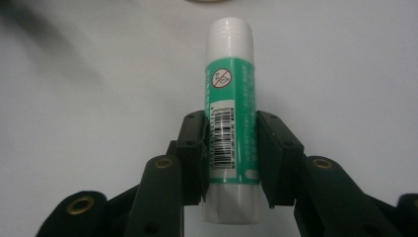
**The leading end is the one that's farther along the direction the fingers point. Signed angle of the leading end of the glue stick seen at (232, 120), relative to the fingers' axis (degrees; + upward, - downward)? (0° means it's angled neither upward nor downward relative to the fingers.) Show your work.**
Ends: upper (226, 18); lower (236, 223)
Axis, lower to upper (right, down, forward): (-0.01, -0.94, 0.35)
Fingers: (-0.01, -0.31, 0.95)
Result: 52

